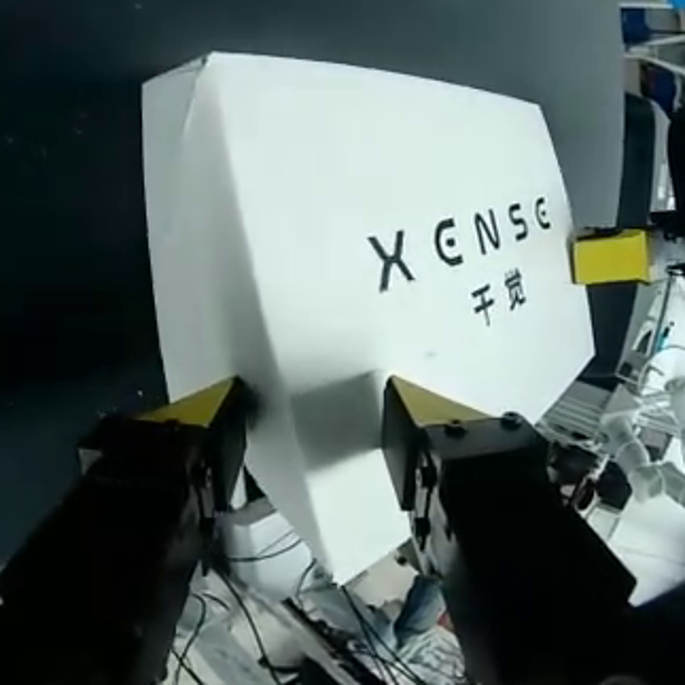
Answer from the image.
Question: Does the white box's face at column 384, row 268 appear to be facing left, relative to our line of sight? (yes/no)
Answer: No

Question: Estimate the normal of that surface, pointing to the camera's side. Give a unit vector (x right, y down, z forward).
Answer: x=0.64, y=0.07, z=-0.76

